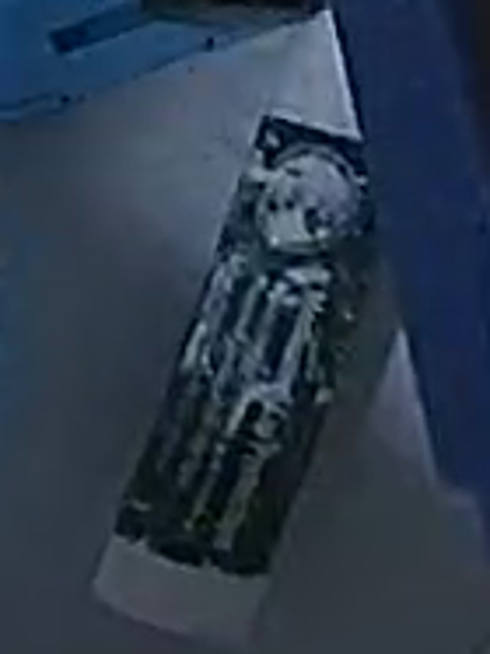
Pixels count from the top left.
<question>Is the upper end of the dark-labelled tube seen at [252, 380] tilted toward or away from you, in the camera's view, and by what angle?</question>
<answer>7° toward me.</answer>
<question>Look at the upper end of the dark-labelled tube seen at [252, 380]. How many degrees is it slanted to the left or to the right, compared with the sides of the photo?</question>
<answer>20° to the right.</answer>
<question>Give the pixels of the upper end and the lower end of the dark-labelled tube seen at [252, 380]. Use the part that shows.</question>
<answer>[338, 128] and [160, 629]</answer>
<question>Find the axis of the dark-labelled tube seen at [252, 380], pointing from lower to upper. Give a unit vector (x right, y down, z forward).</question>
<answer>[0.30, -0.95, -0.10]</answer>
